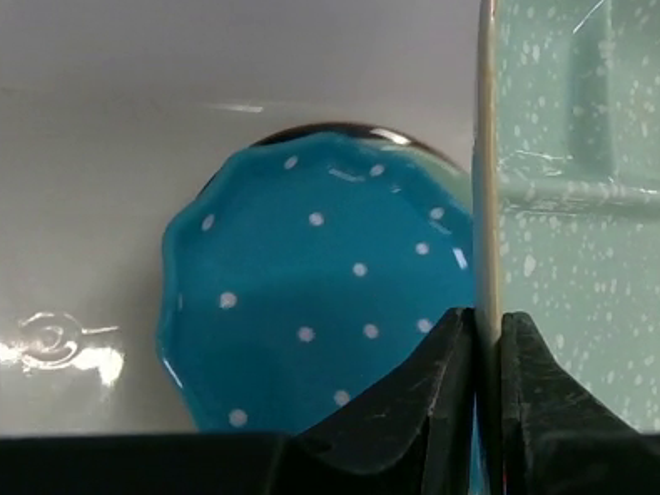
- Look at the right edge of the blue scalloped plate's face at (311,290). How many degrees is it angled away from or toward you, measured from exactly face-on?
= Away by 25°.
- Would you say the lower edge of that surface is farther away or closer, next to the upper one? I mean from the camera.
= Closer.
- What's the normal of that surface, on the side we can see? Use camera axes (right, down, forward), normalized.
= x=0.43, y=-0.33, z=-0.84
